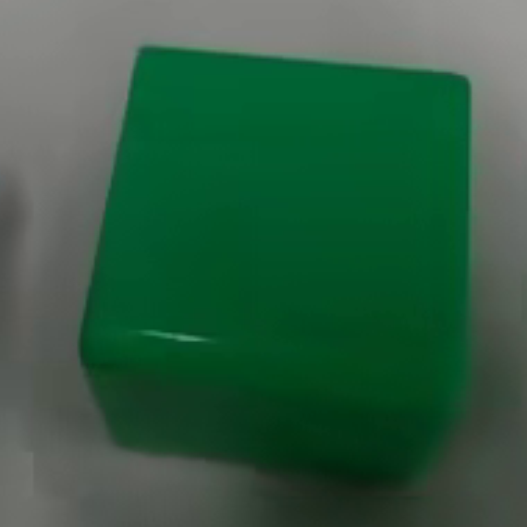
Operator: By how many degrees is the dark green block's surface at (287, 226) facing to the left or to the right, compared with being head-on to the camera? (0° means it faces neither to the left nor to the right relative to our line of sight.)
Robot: 3° right
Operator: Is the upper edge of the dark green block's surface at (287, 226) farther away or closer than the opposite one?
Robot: farther away
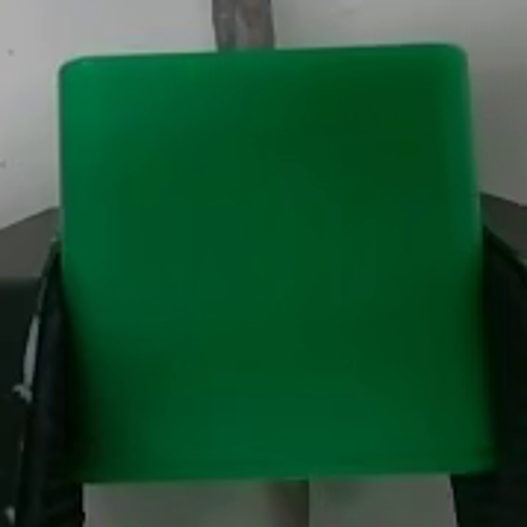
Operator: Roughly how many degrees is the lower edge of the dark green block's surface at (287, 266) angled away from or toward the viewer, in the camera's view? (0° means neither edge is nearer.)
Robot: 4° toward
